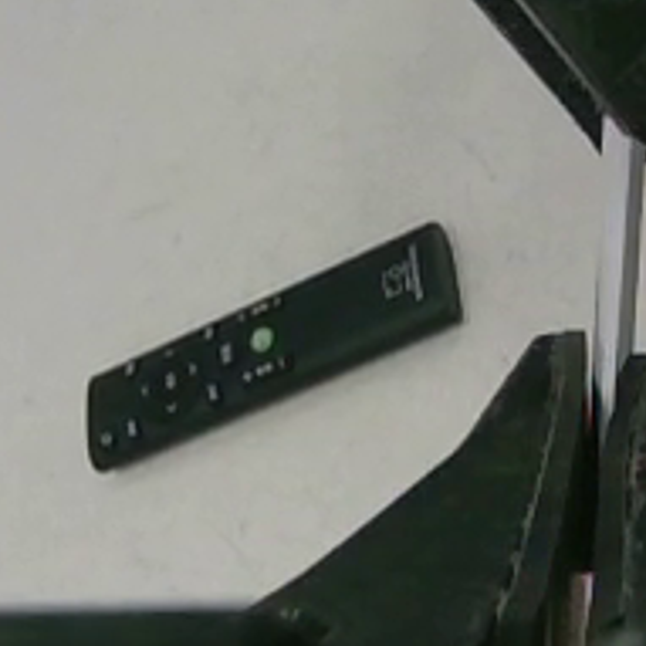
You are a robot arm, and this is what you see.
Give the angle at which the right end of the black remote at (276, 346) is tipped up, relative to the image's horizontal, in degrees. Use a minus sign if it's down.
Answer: 24
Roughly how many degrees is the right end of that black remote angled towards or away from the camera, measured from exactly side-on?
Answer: 30° towards
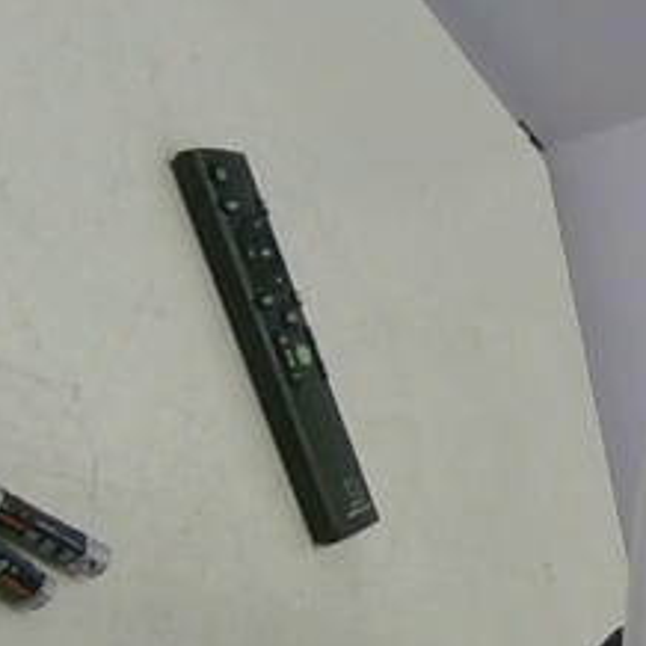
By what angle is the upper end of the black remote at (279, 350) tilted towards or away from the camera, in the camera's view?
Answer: 1° away
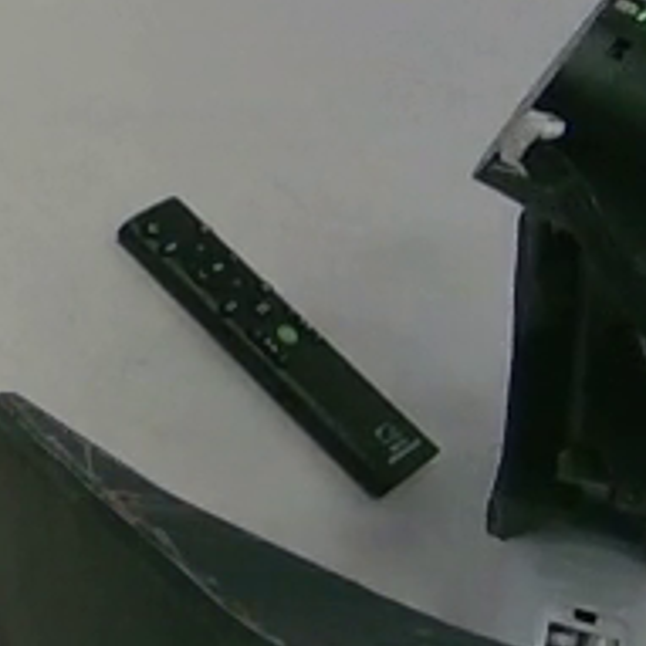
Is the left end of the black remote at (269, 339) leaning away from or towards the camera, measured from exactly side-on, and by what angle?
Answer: 7° away
